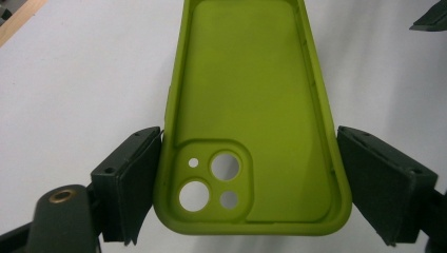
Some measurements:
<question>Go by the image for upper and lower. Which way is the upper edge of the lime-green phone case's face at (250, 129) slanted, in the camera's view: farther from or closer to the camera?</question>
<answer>Farther from the camera</answer>
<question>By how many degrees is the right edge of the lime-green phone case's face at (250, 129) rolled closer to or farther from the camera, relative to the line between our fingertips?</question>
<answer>2° closer to the camera</answer>
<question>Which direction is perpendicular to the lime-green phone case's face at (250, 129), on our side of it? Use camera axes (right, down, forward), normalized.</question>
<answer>[-0.03, -0.46, -0.89]</answer>
